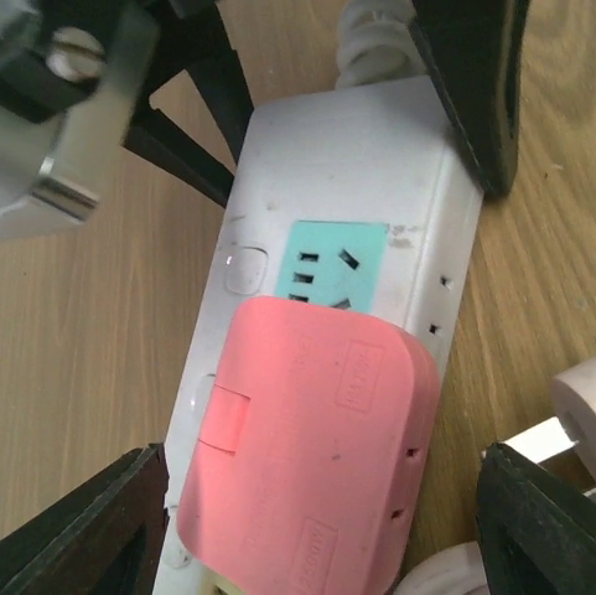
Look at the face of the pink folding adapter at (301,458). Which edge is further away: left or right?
left

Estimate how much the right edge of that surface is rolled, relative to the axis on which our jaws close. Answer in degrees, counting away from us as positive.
-33

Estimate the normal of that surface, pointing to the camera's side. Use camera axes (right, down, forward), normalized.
x=-0.58, y=-0.25, z=-0.77

